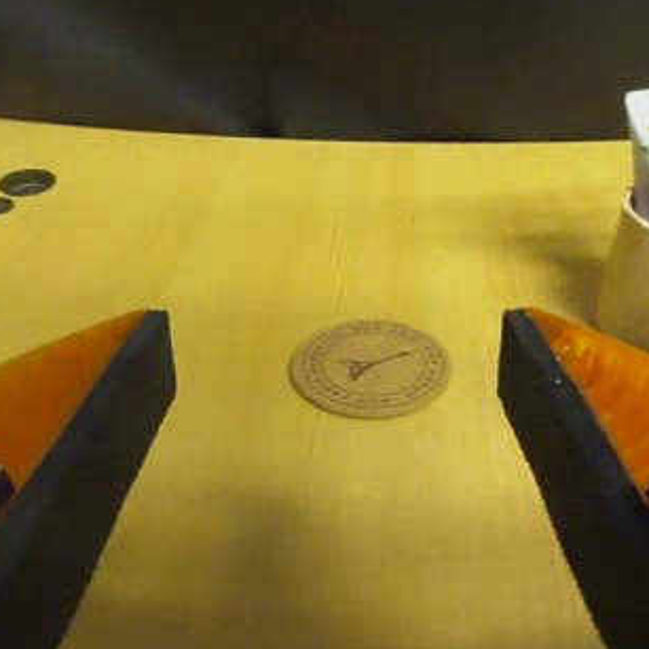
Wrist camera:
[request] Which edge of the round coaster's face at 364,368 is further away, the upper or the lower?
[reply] Upper
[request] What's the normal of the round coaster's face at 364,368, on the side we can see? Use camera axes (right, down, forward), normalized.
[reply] x=-0.02, y=-0.71, z=-0.70
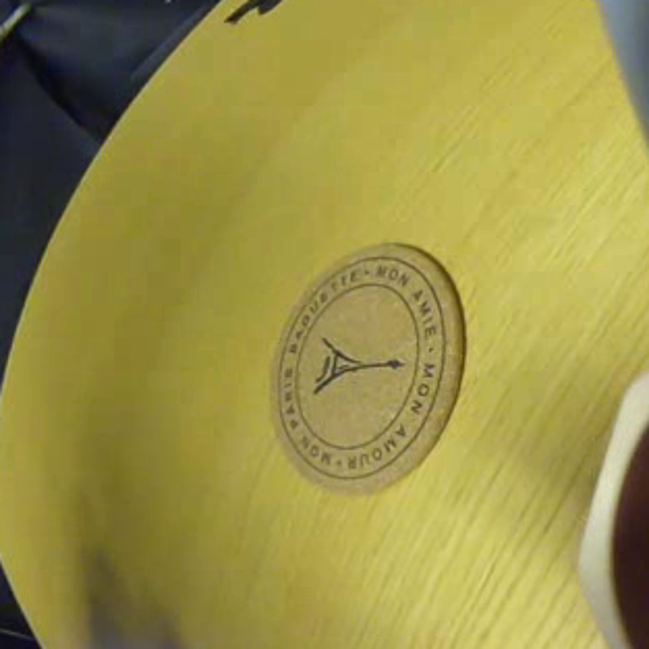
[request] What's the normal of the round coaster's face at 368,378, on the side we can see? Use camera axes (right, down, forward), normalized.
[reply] x=-0.70, y=-0.28, z=-0.66
